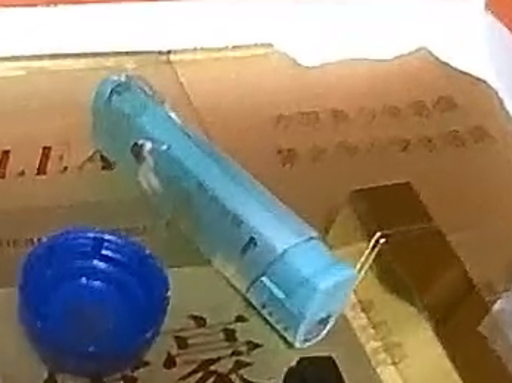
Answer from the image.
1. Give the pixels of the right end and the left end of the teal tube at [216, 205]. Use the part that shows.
[337, 321] and [95, 89]
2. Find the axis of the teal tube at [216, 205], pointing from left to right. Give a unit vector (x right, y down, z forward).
x=0.64, y=0.58, z=-0.51
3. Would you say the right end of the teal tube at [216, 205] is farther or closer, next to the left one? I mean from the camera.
closer
